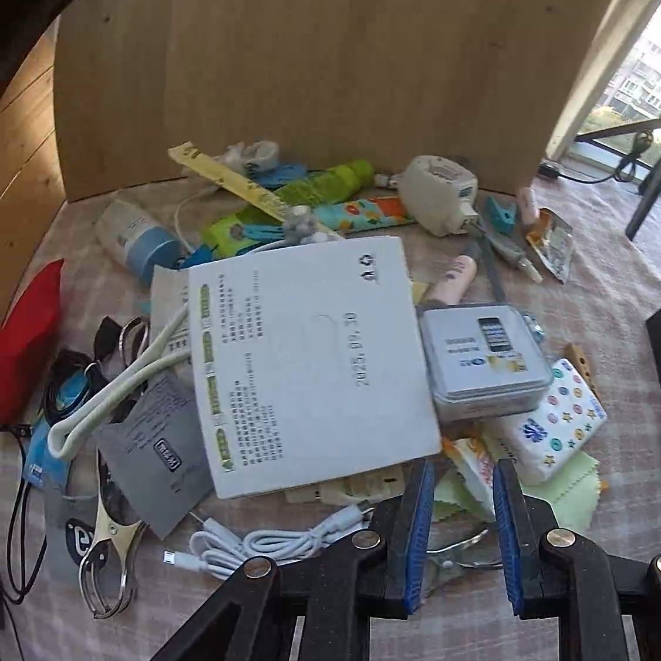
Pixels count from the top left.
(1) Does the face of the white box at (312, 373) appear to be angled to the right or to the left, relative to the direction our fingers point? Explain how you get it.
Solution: Normal (right, down, forward): [0.04, -0.24, -0.97]
Fingers: [0.35, -0.15, 0.93]
Result: to the right
